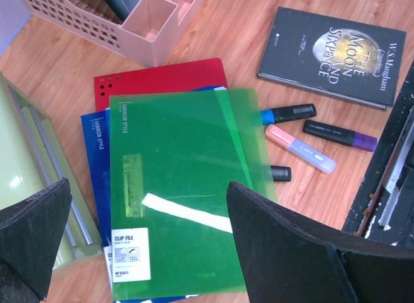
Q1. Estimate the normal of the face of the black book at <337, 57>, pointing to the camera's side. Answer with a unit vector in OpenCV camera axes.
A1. [0.08, -0.27, -0.96]

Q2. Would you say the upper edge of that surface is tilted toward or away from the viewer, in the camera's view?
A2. away

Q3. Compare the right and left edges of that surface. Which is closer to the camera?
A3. left

